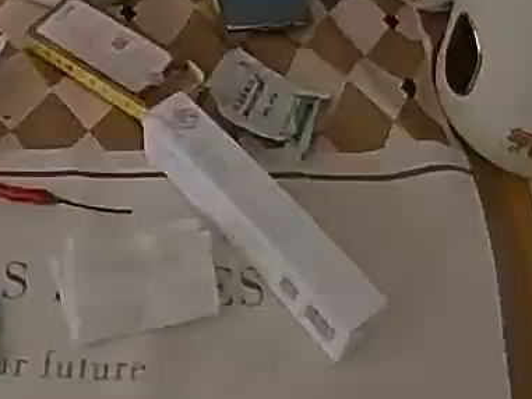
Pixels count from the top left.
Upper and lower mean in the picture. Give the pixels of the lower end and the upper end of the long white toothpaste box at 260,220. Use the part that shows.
362,336 and 152,108
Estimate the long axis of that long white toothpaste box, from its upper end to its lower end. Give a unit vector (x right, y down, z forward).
(0.66, 0.66, -0.36)
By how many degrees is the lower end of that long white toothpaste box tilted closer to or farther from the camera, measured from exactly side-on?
21 degrees closer to the camera
